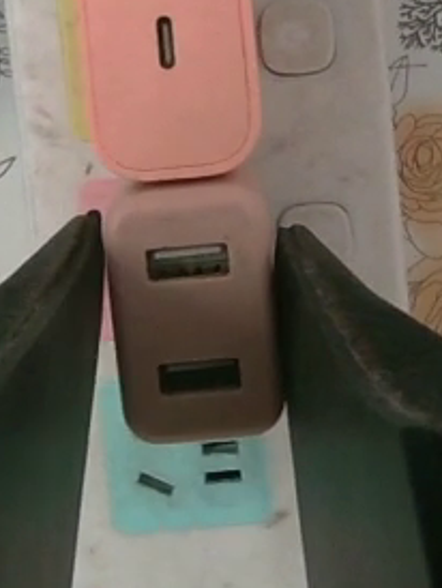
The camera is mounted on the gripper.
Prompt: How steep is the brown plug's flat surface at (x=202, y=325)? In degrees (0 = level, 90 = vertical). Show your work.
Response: Normal (right, down, forward): x=0.01, y=0.26, z=-0.97
Up: x=0.00, y=0.24, z=-0.97
Result: 1°

